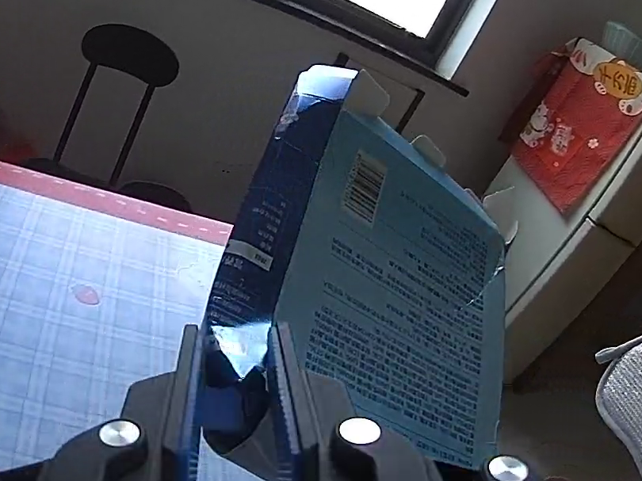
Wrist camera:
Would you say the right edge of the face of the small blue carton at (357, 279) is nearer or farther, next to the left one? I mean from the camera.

Farther.

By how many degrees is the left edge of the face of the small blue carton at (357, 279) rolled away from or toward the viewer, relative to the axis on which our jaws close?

23 degrees toward.

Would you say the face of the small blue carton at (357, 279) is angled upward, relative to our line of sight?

Yes.

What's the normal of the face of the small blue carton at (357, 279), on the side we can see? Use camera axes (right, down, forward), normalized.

[0.55, -0.39, -0.74]

